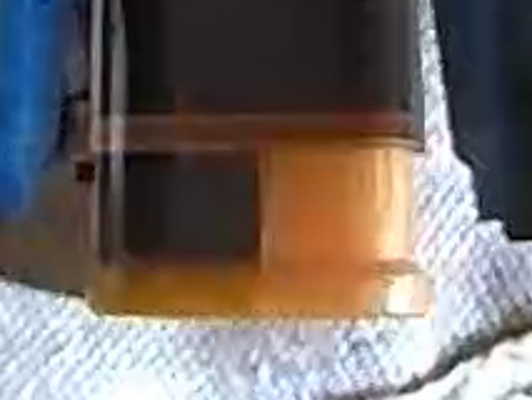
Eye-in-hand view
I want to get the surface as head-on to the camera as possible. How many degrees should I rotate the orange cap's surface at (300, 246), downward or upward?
Turn it upward by 5 deg.
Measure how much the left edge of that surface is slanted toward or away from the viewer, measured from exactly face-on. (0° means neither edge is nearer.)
Toward the viewer by 2 deg.
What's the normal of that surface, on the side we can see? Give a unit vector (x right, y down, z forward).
(0.01, 0.05, -1.00)
